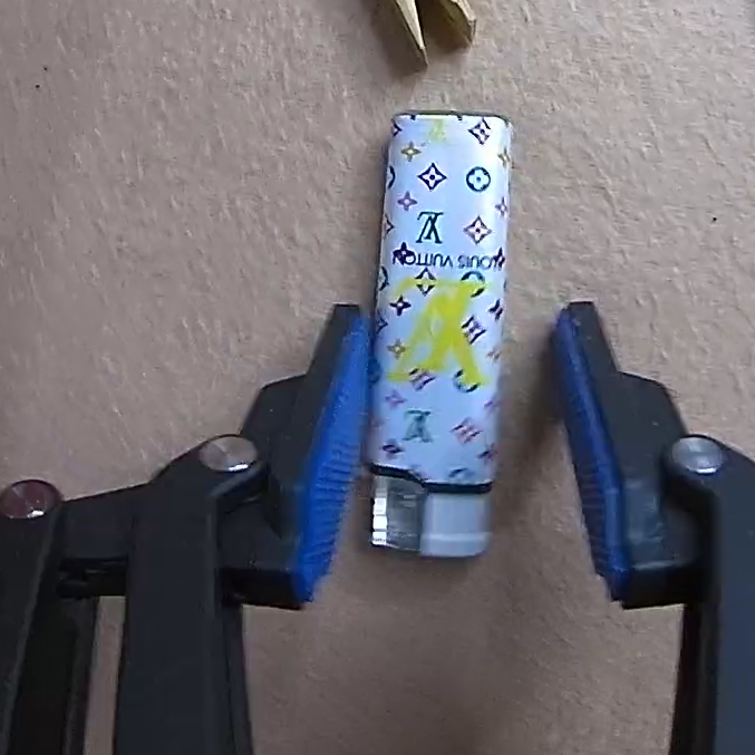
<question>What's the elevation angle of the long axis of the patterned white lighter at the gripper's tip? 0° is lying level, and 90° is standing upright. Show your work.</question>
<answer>Ends: lower 434,557; upper 448,112
Axis, upper to lower (right, down, forward): [-0.03, 0.99, 0.13]
Up: [-0.15, 0.11, -0.98]
Result: 1 degree</answer>
